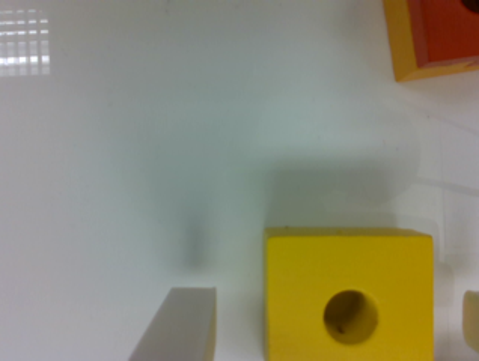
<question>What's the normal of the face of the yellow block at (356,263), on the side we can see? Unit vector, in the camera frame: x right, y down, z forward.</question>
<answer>(-0.01, 0.00, -1.00)</answer>
